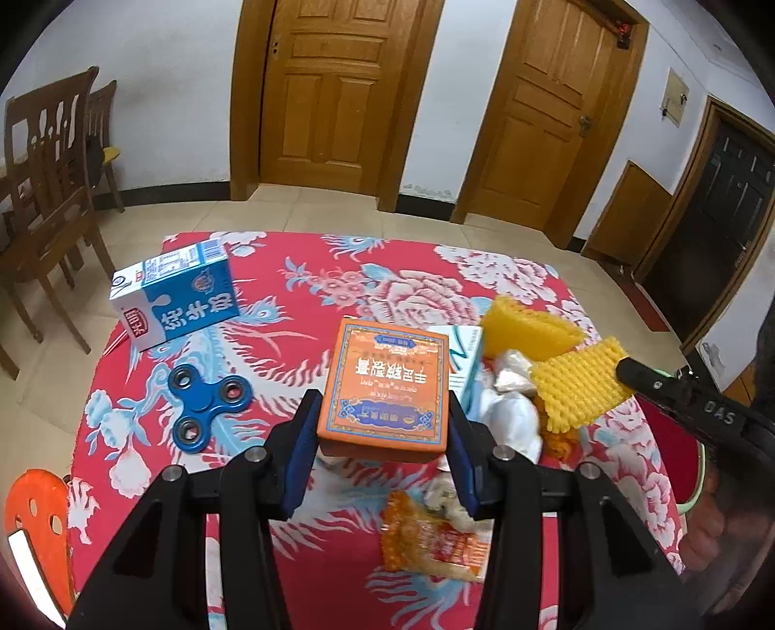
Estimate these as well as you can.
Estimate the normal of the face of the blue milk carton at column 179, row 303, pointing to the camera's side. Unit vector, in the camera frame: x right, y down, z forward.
[0.58, 0.63, -0.51]
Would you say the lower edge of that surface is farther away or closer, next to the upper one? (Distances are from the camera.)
Farther away.
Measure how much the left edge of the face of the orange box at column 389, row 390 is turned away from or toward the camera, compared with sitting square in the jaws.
7° toward.
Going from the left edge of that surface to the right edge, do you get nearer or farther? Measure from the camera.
Farther.
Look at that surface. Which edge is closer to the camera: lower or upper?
Lower.
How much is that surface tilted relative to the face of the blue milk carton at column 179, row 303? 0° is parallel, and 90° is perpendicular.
80°.
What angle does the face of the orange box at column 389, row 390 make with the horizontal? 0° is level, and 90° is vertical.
13°.
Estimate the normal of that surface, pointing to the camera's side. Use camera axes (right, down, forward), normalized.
[0.15, -0.53, -0.83]
